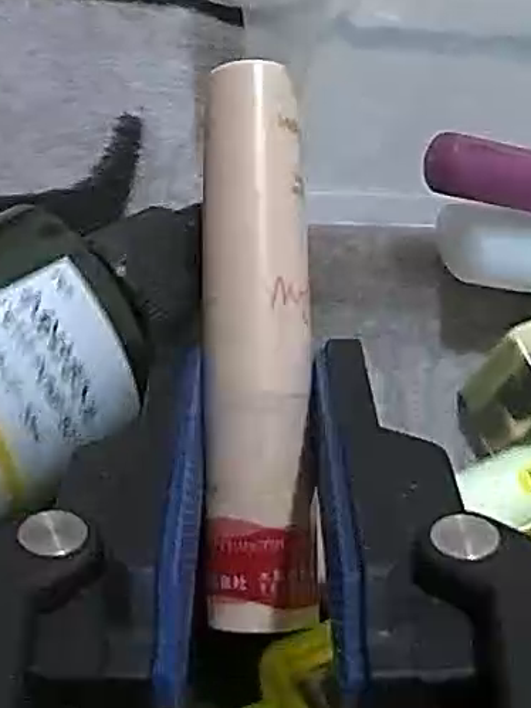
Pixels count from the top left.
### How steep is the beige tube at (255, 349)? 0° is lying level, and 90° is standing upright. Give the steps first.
Ends: upper (252, 60); lower (259, 636)
Axis, lower to upper (right, down, forward): (-0.01, -0.98, 0.20)
Up: (0.22, -0.47, -0.85)
Result: 17 degrees.

